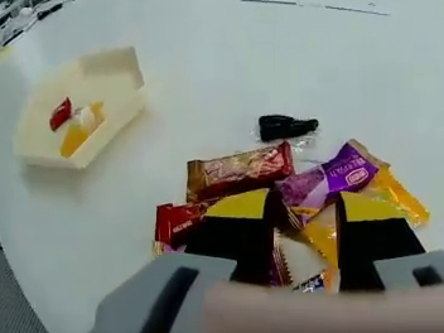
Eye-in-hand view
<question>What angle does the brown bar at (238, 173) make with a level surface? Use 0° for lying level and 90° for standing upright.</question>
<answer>5 degrees</answer>
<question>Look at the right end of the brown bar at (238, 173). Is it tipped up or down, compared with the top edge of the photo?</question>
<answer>up</answer>
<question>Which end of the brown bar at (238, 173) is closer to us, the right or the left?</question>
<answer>the right end</answer>
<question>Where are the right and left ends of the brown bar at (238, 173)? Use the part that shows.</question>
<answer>(294, 157) and (182, 185)</answer>
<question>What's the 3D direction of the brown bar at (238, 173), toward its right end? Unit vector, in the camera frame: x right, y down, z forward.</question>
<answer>x=0.94, y=-0.25, z=-0.23</answer>
